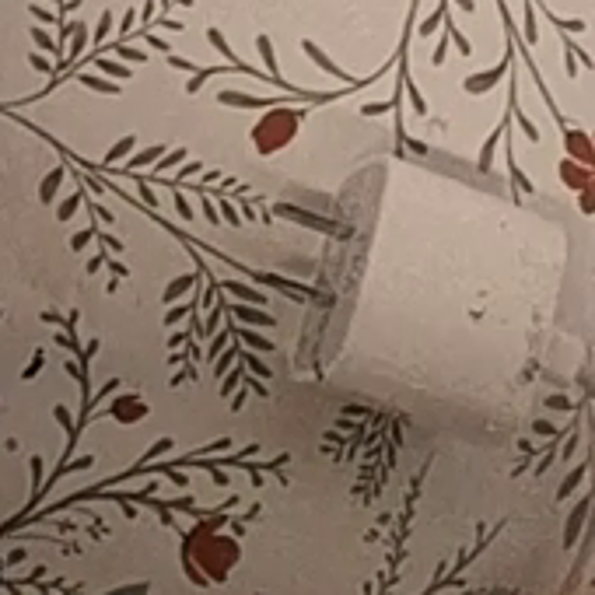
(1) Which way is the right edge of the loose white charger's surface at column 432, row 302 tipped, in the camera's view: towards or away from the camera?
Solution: away
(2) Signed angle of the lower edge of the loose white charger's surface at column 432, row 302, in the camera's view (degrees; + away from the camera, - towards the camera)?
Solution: -3
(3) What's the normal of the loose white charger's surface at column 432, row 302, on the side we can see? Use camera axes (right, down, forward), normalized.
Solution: [0.38, -0.05, -0.92]
